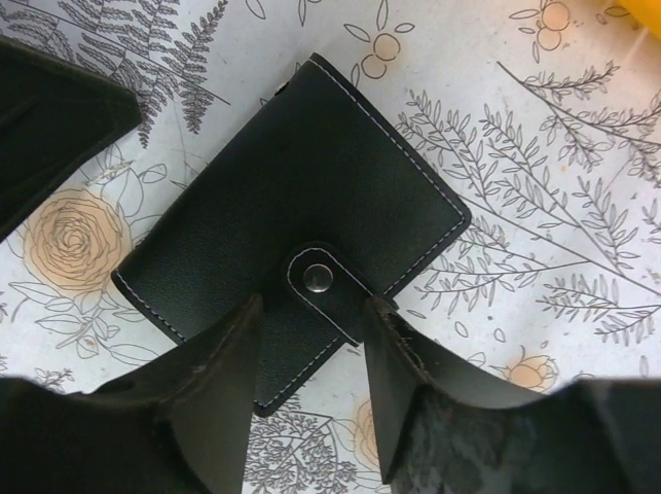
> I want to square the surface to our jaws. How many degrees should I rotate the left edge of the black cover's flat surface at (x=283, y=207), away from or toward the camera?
Turn it 1 deg toward the camera.
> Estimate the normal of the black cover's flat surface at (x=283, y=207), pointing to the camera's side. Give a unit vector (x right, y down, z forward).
x=0.01, y=0.13, z=-0.99
